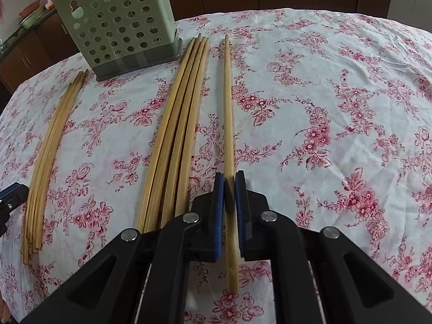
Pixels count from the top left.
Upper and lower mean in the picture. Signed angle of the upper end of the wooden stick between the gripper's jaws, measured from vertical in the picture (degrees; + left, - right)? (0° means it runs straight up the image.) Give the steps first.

Ends: upper (226, 34); lower (233, 292)
Result: 1

